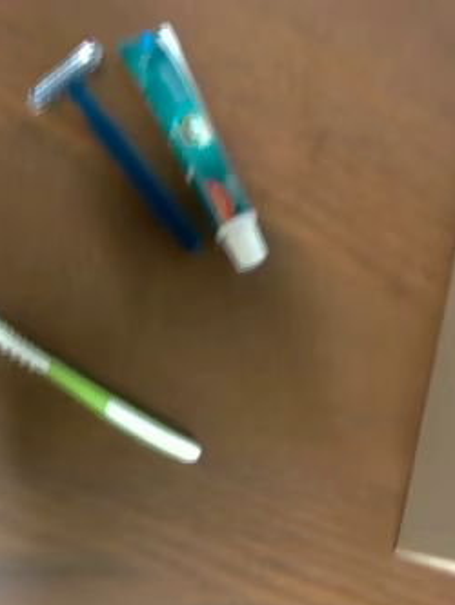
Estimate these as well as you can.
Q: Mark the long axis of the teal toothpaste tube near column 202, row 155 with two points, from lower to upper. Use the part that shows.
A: column 258, row 265 and column 140, row 34
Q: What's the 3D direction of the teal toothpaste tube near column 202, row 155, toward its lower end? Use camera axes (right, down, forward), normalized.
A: x=0.43, y=0.88, z=-0.20
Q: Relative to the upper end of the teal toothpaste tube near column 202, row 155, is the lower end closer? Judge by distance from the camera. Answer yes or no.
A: Yes
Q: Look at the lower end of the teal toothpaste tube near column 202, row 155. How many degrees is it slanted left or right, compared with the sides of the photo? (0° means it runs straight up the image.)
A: Right by 27 degrees
